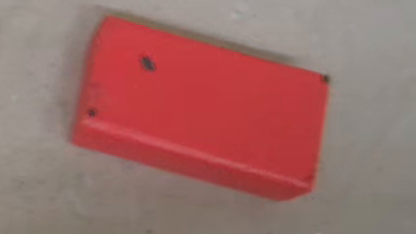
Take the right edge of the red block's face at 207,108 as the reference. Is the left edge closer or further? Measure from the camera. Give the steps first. Normal (right, down, forward): [0.38, -0.30, -0.87]
Result: closer
